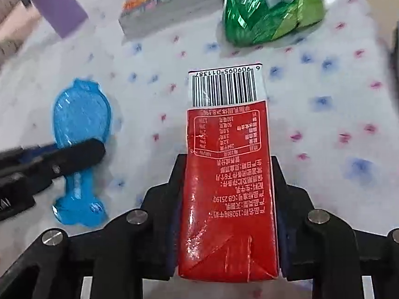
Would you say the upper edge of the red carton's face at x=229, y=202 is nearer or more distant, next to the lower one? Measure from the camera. More distant.
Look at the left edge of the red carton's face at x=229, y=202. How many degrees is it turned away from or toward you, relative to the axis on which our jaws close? Away from me by 7°.
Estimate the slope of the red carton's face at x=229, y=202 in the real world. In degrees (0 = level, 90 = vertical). 15°.
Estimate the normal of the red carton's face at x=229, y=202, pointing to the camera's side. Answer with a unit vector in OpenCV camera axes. [-0.19, -0.50, -0.84]
